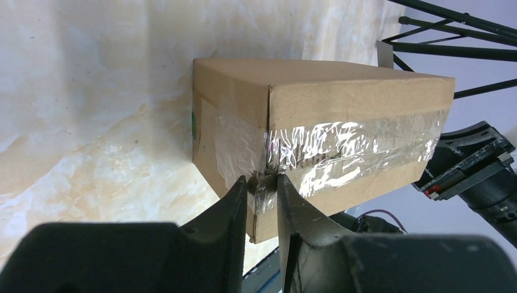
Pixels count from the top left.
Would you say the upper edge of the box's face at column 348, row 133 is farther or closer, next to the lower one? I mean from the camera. closer
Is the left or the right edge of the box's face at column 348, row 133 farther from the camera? right
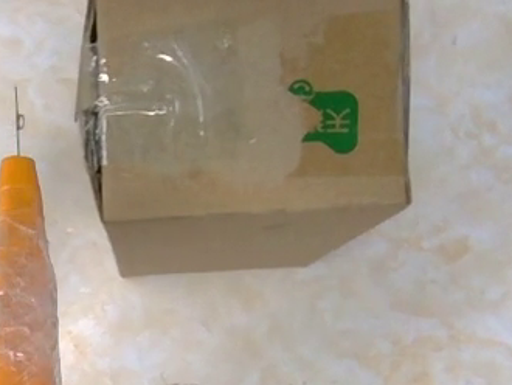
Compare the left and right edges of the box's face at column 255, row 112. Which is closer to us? left
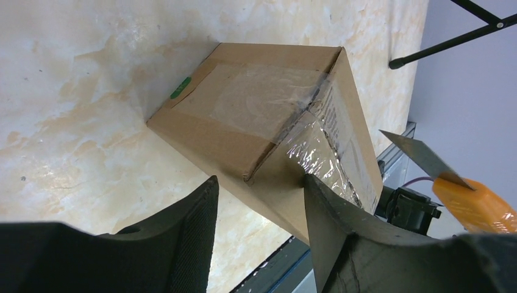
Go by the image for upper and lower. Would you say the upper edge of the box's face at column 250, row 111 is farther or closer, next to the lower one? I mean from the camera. farther
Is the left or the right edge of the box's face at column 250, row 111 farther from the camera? left
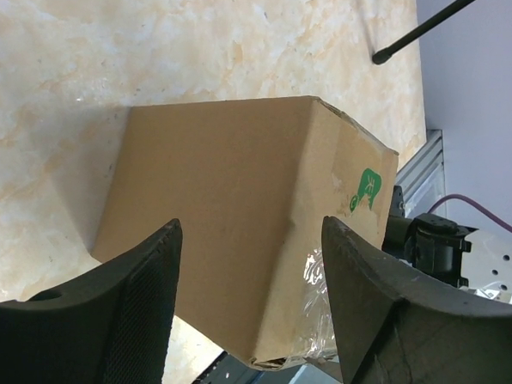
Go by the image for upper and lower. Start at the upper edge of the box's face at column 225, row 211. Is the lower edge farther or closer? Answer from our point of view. closer
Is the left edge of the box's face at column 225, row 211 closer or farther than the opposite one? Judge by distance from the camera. farther
